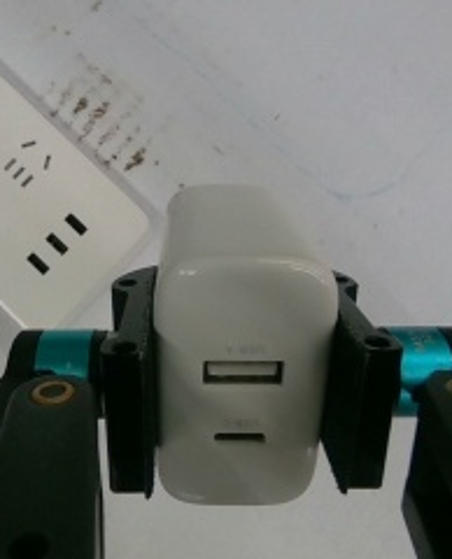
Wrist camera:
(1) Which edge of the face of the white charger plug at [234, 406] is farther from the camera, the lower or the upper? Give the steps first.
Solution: Normal (right, down, forward): [0.08, 0.32, -0.94]
Result: The lower edge.
